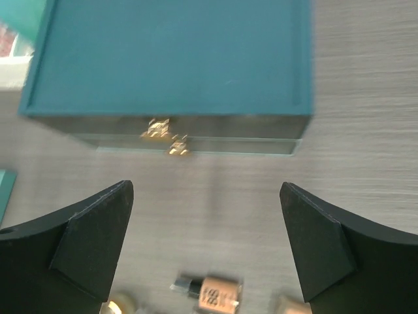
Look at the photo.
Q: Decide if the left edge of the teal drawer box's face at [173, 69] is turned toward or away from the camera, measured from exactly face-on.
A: away
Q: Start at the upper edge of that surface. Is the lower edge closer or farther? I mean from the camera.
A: closer
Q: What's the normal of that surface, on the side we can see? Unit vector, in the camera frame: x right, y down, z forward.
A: [-0.18, -0.24, -0.95]
